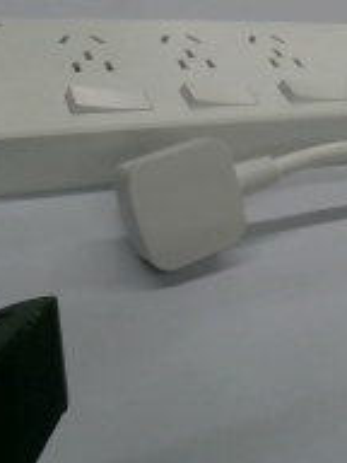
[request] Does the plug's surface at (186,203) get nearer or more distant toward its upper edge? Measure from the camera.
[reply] Nearer
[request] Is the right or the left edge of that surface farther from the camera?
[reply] Right
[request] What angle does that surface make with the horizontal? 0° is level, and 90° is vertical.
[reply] 59 degrees
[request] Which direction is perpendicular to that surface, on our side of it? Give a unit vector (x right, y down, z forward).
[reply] [0.38, 0.18, -0.91]
